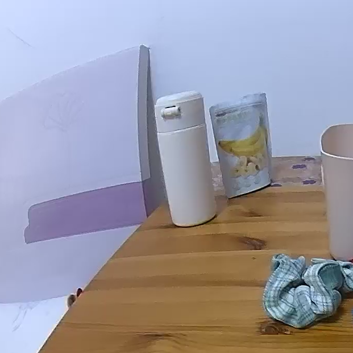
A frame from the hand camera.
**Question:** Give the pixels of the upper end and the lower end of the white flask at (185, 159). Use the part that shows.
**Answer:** (177, 93) and (197, 225)

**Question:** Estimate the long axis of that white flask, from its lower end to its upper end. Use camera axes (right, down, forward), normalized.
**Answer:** [-0.20, -0.94, -0.28]

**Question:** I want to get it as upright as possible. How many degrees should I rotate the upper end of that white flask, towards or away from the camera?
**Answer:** turn it away from the camera by 2°

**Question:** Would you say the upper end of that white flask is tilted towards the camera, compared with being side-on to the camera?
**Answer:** yes

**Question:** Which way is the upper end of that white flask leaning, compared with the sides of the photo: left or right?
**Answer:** left

